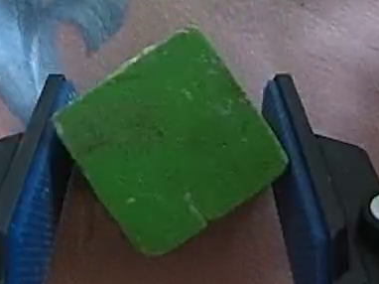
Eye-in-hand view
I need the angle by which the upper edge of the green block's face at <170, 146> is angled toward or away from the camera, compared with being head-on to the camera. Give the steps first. Normal (right, down, forward): [0.06, 0.08, -1.00]
Result: Toward by 5 degrees
